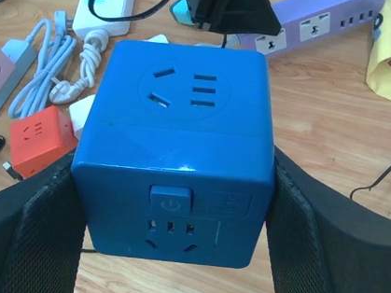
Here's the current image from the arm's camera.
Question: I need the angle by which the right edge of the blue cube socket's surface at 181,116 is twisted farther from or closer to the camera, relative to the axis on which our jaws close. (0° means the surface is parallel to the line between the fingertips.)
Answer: 3° farther from the camera

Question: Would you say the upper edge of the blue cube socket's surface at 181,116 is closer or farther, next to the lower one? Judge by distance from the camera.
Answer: farther

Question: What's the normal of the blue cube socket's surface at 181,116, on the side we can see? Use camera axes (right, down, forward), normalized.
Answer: (0.05, -0.57, -0.82)

